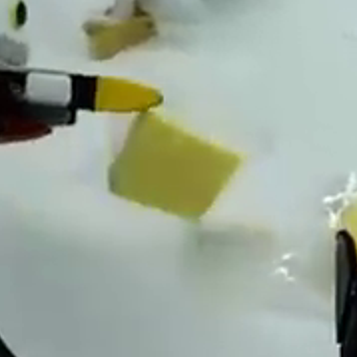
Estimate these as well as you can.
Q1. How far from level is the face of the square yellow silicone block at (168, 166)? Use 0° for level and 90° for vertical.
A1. 68 degrees

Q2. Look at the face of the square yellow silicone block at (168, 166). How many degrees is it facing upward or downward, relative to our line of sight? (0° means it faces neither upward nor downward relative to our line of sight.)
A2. 17 degrees down

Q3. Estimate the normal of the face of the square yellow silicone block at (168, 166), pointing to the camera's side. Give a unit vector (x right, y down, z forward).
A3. [0.06, 0.32, -0.95]

